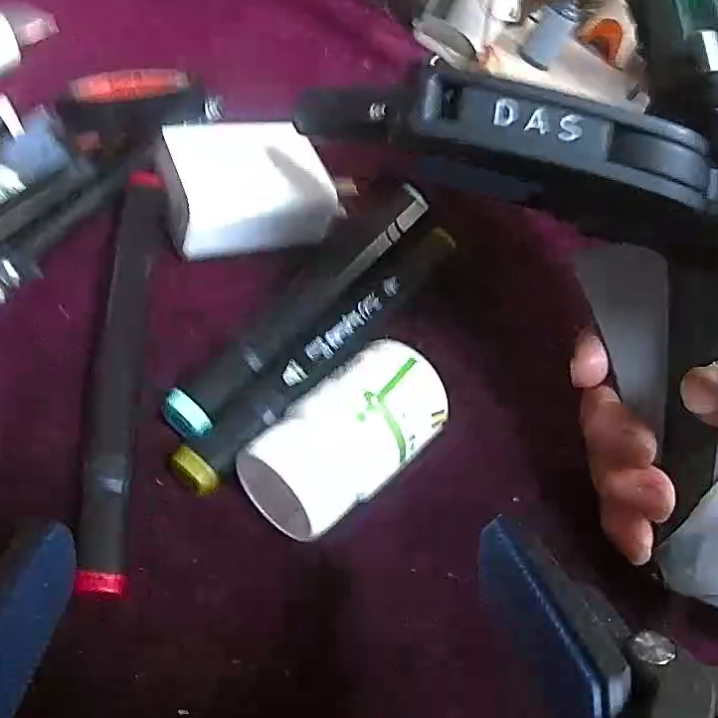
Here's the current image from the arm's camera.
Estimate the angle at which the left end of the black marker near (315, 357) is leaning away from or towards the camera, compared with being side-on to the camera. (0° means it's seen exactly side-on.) 39° towards
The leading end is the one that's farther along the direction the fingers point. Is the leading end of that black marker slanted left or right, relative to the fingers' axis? right
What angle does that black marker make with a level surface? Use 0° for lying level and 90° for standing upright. 0°
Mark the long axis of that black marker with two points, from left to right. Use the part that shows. (180, 479) and (448, 233)
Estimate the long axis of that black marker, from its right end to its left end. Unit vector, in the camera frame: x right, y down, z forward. x=-0.56, y=0.56, z=-0.61
